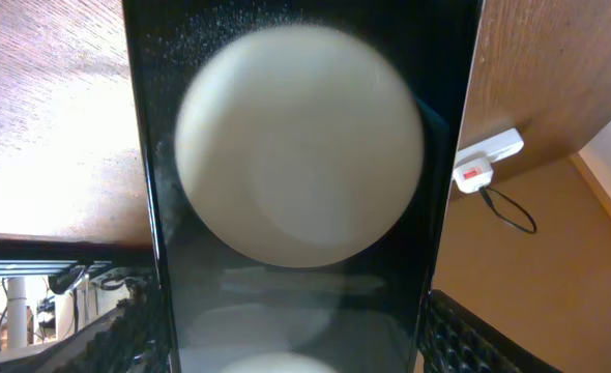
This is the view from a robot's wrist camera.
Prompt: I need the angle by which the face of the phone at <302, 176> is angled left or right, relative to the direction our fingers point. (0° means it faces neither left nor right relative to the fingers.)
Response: Right by 1°.

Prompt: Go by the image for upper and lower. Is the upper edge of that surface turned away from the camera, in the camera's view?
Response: No.

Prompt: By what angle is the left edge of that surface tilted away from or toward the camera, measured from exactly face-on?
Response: Toward by 2°.

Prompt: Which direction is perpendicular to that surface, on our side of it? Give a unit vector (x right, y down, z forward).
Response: [0.03, 0.32, -0.95]

